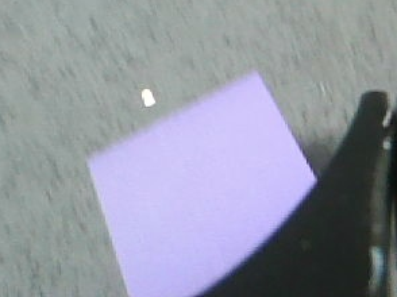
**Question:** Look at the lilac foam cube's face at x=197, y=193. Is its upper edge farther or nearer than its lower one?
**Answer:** Farther

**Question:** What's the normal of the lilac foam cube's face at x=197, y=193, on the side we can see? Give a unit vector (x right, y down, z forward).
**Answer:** (-0.25, -0.45, -0.86)

